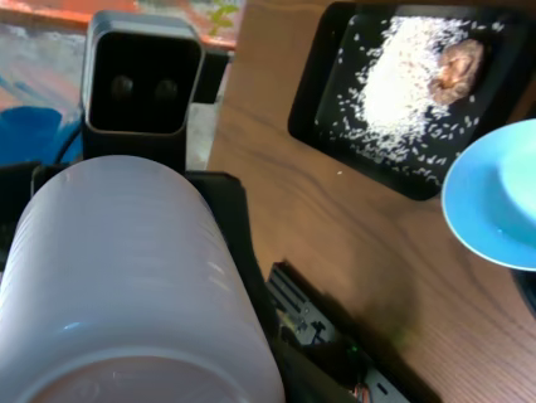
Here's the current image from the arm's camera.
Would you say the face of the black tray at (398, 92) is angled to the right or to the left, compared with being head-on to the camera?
left
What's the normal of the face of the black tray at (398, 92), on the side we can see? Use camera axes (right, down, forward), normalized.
x=-0.82, y=-0.01, z=-0.58
